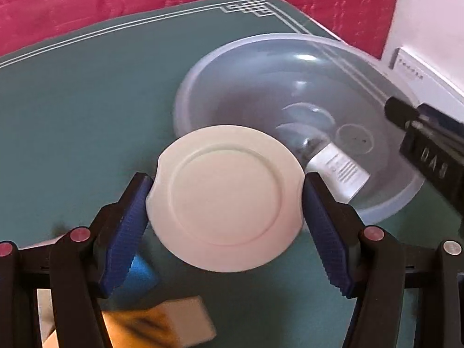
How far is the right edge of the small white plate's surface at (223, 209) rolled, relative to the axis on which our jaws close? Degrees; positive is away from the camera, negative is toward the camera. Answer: 1
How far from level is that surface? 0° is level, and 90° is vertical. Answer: 9°.
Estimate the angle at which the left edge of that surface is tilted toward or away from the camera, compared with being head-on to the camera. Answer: Toward the camera by 1°.
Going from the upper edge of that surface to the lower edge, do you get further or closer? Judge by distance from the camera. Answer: Closer.
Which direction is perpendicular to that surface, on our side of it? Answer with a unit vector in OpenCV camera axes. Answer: (0.05, -0.41, -0.91)
